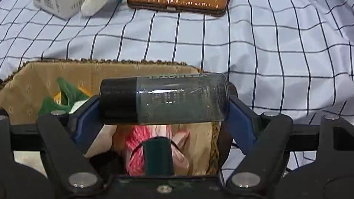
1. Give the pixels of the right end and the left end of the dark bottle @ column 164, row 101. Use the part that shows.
column 229, row 97 and column 99, row 103
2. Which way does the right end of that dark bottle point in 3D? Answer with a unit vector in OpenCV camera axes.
(1.00, -0.06, -0.01)
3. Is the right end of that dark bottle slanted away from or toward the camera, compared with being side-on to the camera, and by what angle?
toward by 3°
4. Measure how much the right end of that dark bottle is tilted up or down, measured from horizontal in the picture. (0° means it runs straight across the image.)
up by 3°
